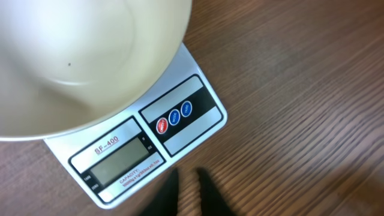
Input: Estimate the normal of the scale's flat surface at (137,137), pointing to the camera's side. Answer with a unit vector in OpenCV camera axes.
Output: x=0.25, y=0.05, z=-0.97
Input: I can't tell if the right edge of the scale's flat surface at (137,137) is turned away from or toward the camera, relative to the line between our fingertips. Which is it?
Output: Away
